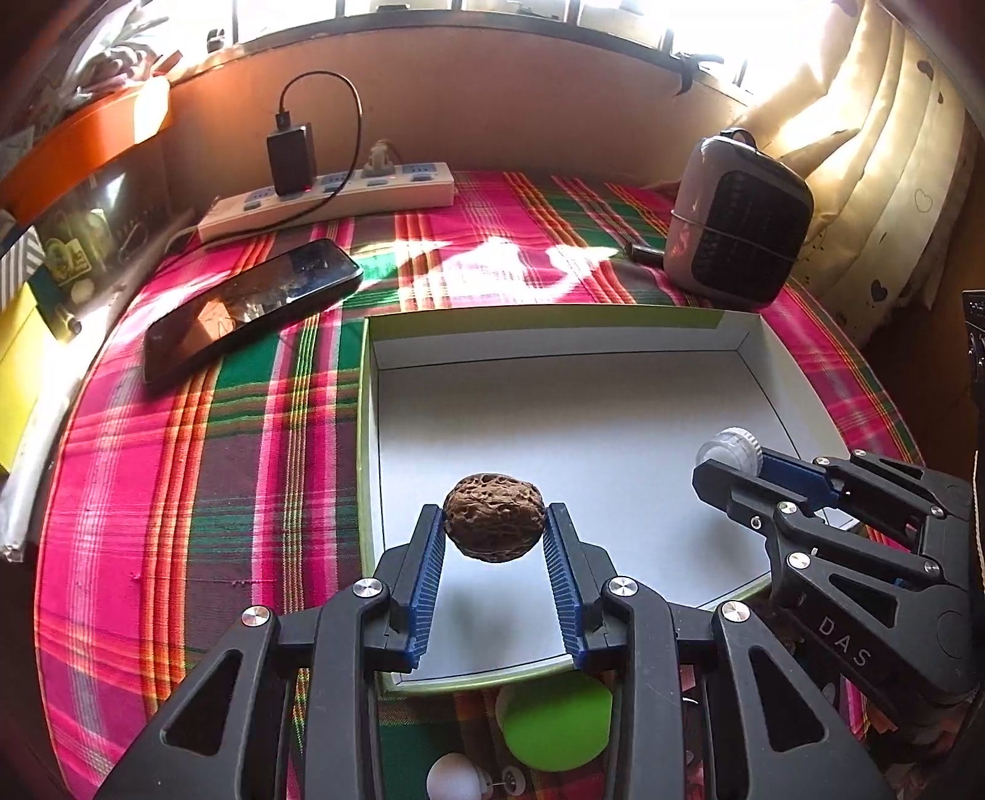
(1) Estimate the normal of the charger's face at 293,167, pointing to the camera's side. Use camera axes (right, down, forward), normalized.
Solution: x=0.32, y=0.78, z=-0.53
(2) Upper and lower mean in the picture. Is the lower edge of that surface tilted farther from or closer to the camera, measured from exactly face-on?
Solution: farther
